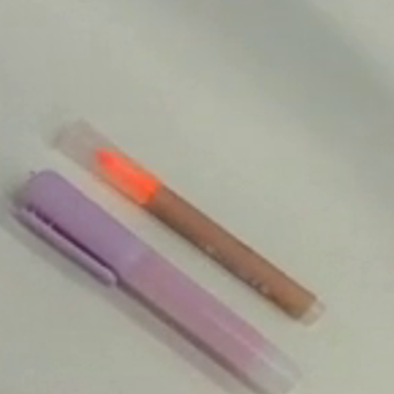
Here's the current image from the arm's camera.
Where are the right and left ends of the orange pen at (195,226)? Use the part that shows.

(318,317) and (63,128)

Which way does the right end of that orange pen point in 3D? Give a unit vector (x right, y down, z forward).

(0.78, 0.62, -0.07)

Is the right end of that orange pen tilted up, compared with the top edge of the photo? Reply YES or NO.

NO

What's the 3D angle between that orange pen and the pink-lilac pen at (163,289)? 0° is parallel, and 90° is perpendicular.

5 deg

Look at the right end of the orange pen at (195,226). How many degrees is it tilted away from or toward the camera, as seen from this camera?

toward the camera by 3 deg

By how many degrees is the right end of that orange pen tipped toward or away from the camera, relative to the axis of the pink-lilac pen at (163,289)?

toward the camera by 4 deg

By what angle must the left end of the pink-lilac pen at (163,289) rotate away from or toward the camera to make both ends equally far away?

turn it away from the camera by 2 deg

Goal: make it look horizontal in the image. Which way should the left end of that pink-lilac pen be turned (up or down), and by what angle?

turn it down by 37 deg

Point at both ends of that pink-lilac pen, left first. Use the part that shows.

(25,186) and (293,385)

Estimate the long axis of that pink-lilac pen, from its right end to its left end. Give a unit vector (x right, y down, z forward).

(-0.77, -0.63, -0.01)

